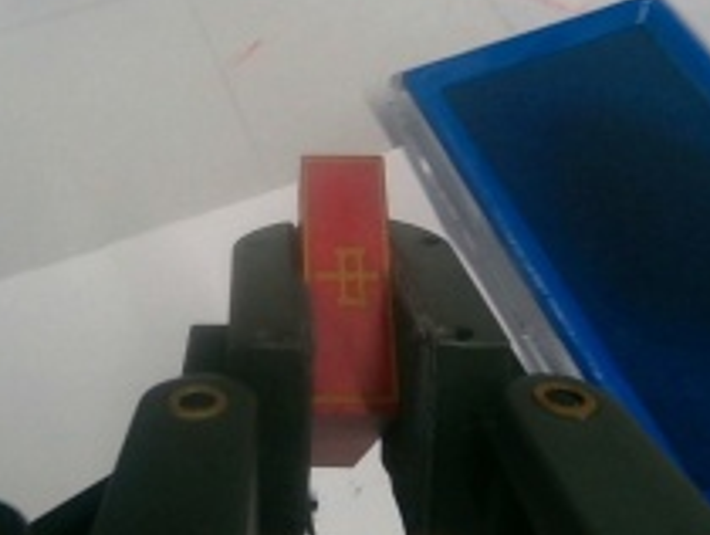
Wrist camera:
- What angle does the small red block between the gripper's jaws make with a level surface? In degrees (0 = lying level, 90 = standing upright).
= 4 degrees.
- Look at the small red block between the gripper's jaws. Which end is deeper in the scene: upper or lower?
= Upper.
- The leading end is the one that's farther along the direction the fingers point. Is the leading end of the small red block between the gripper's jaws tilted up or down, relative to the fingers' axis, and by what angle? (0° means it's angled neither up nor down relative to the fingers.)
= Up by 47 degrees.
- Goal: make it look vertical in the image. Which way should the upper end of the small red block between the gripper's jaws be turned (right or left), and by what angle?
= Turn it right by 2 degrees.
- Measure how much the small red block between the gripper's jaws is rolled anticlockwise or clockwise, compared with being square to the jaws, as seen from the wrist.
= 0 degrees.
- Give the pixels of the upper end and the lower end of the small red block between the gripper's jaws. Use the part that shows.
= [342, 156] and [355, 465]
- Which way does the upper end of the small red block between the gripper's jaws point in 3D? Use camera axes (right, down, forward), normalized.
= (-0.04, -0.92, 0.39)
